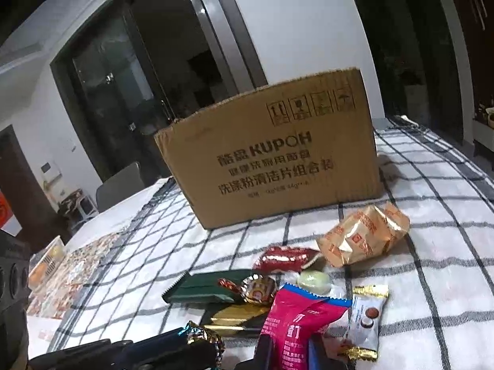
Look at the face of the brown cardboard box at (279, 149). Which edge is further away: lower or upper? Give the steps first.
Normal (right, down, forward): [-0.21, 0.48, -0.85]
Result: lower
